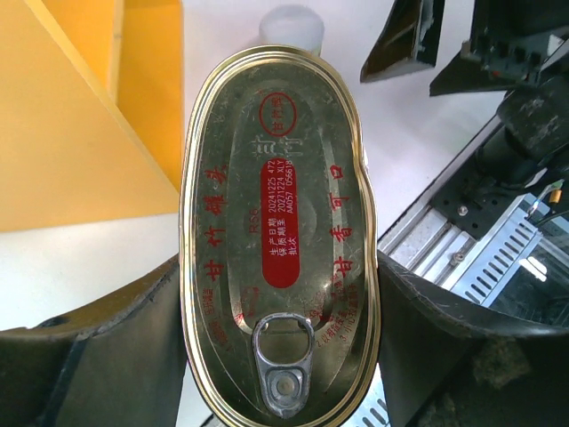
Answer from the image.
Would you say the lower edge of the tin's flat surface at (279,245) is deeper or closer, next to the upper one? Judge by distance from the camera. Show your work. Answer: Normal (right, down, forward): [0.05, -0.25, -0.97]
Result: closer
